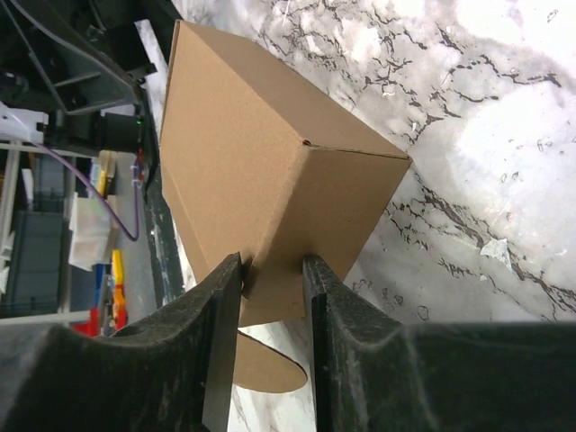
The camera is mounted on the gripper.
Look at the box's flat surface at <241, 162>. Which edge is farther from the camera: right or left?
Left.

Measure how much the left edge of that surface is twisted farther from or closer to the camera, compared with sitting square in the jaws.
58 degrees farther.

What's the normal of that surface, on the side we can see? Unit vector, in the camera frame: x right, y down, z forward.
[-0.84, 0.00, -0.54]

